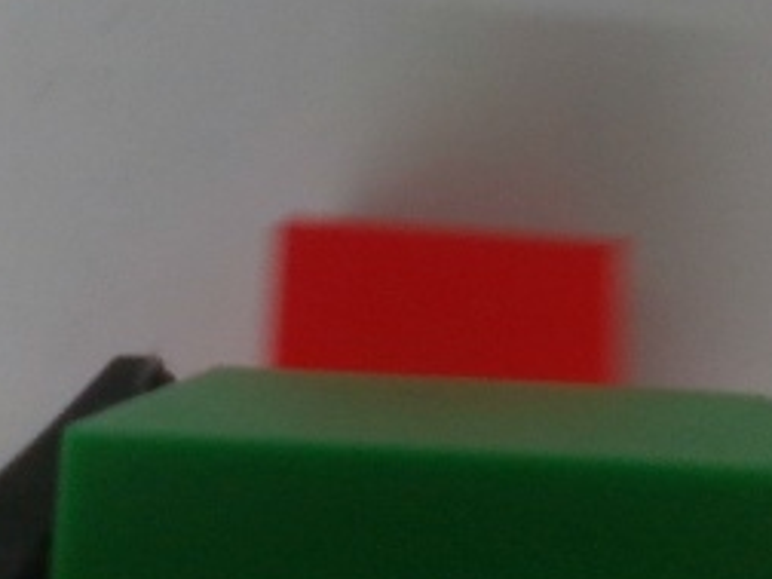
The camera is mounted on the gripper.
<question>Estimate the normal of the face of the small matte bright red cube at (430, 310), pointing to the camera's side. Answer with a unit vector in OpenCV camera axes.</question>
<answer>[0.06, -0.29, -0.96]</answer>
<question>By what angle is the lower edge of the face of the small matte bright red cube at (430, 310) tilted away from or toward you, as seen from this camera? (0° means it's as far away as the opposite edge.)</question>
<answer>Toward by 16°</answer>
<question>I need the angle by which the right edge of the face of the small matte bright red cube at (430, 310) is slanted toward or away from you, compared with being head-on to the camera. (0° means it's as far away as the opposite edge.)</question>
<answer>Away by 5°</answer>
